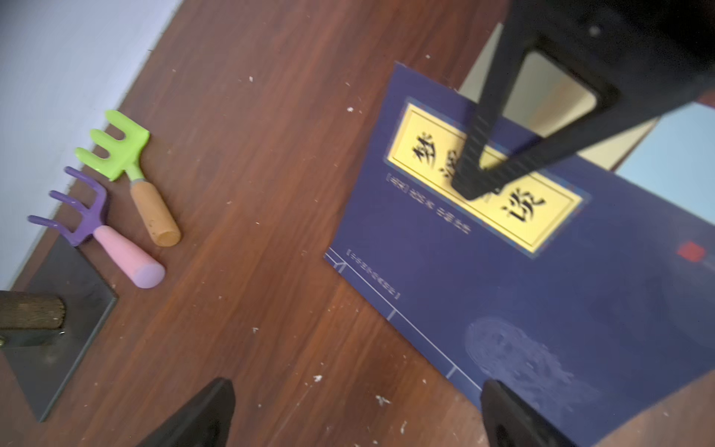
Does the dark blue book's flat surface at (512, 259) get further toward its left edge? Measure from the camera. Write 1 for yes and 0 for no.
1

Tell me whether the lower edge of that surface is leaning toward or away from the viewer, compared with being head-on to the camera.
Away from the viewer.

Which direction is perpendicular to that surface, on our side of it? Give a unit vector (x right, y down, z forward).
[-0.65, 0.21, -0.73]

